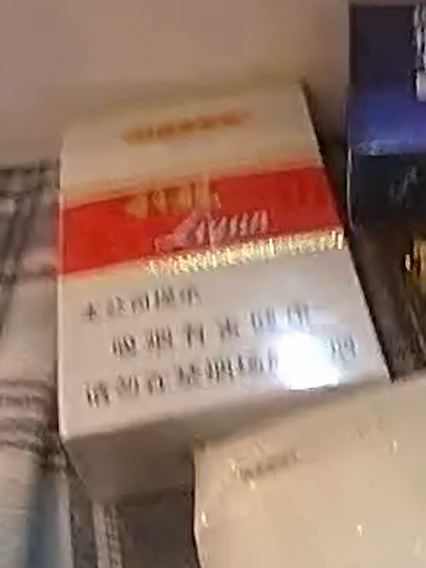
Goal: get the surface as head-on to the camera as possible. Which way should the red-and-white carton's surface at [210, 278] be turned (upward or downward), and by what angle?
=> Turn it downward by 42°.
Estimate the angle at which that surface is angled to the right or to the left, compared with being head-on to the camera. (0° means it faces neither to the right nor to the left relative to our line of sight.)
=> To the left by 10°.
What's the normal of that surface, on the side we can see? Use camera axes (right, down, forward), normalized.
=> [-0.13, -0.67, -0.73]
